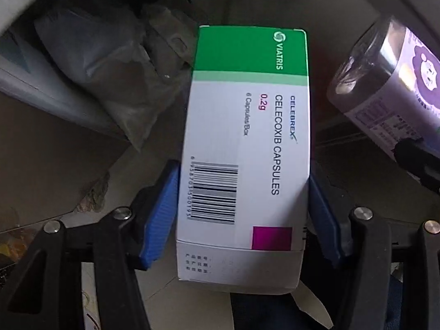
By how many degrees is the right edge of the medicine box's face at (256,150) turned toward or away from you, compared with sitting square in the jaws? 2 degrees toward
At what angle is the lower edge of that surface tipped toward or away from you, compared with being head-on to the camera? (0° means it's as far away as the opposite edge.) 7 degrees toward
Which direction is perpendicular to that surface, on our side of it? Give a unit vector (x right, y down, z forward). [-0.09, -0.06, -0.99]
